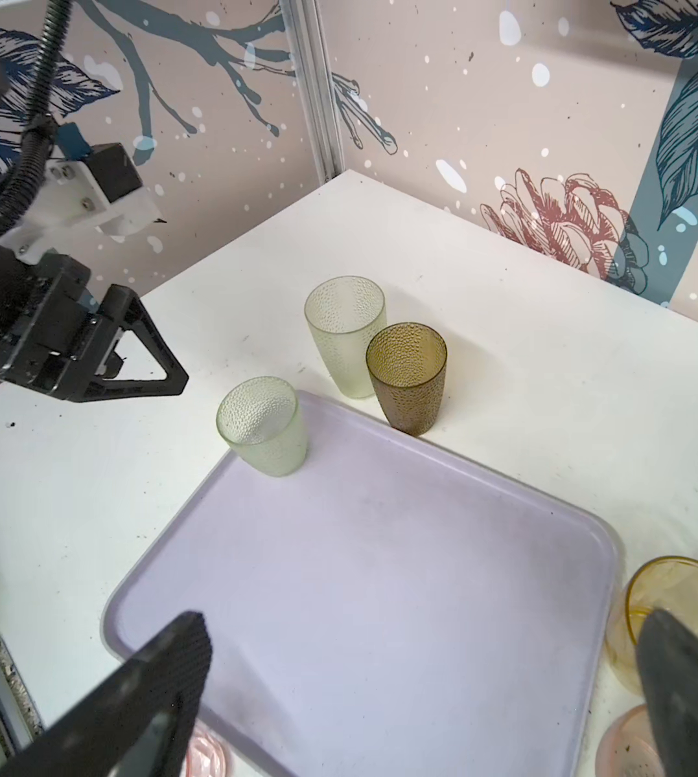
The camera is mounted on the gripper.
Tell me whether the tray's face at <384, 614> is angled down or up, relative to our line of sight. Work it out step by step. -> Normal (right, down, forward): x=-0.17, y=-0.61, z=-0.77
Result: up
